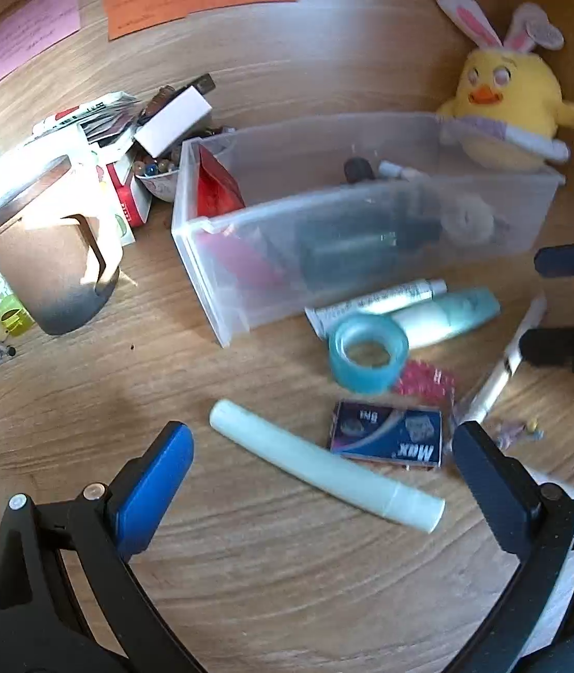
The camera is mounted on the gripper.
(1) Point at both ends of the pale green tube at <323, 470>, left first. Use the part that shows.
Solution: <212, 408> and <439, 519>
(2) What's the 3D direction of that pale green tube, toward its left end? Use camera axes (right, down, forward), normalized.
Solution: [-0.84, -0.34, 0.43]
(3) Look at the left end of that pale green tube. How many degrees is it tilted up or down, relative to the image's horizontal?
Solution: up by 26 deg
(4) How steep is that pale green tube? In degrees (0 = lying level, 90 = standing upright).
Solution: 0 deg
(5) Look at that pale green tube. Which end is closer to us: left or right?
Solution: the right end
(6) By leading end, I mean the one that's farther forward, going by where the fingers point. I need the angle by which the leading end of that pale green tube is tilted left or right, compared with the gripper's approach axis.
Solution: left by 64 deg
